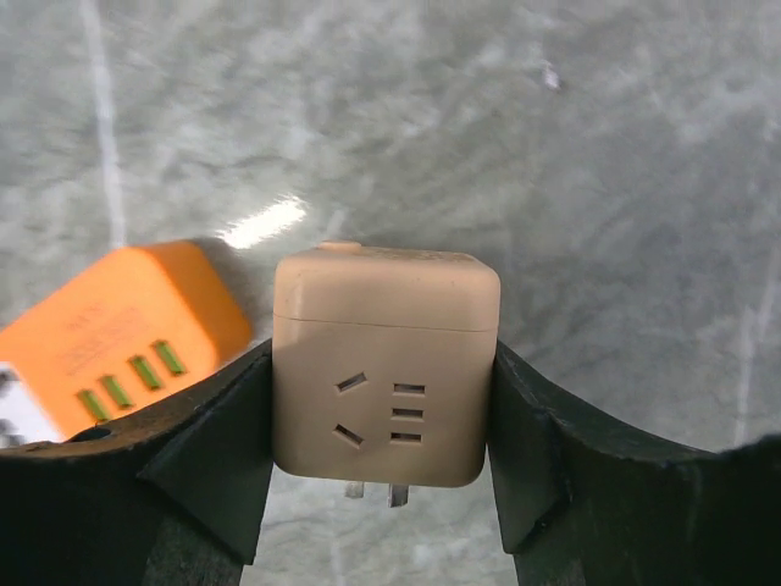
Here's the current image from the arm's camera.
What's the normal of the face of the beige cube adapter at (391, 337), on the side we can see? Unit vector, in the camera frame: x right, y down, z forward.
[-0.04, 0.10, -0.99]
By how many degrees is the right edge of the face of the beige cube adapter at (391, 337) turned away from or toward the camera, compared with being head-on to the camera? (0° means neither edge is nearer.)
toward the camera by 2°
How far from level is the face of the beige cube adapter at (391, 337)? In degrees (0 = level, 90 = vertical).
3°
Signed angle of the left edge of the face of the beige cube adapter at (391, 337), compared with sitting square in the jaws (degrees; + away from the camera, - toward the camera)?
1
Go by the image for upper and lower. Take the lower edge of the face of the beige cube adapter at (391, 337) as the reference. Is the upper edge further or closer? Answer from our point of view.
closer
